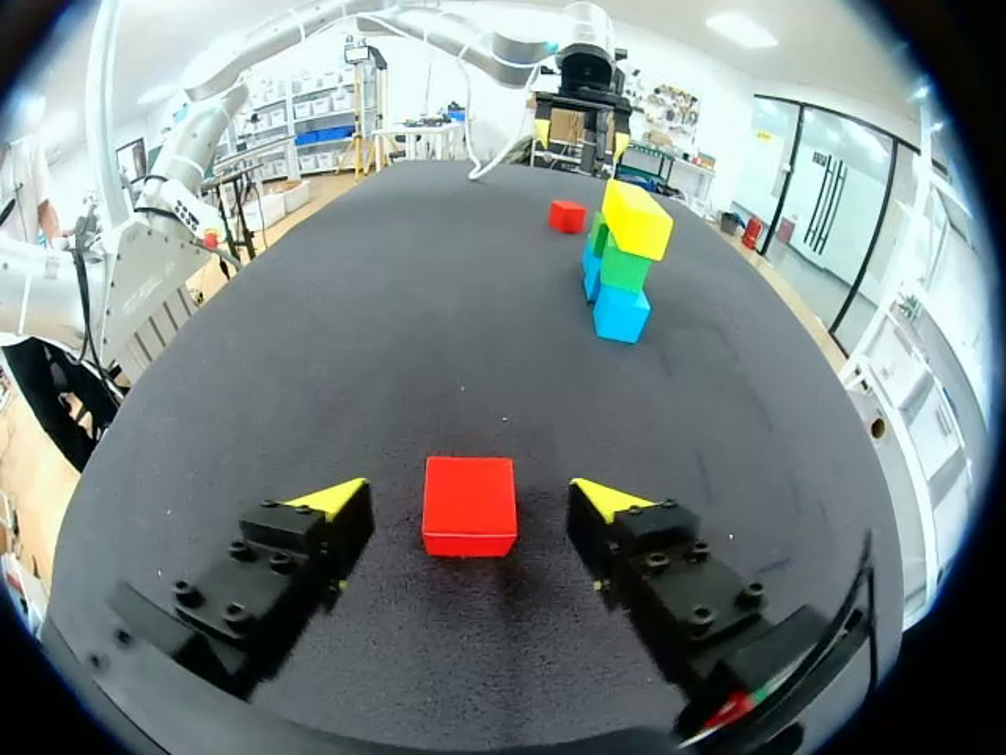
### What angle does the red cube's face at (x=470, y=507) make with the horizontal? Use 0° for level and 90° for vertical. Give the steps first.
Normal (right, down, forward): (0.11, -0.67, -0.73)
Up: (0.11, -0.69, -0.72)
Result: 1°

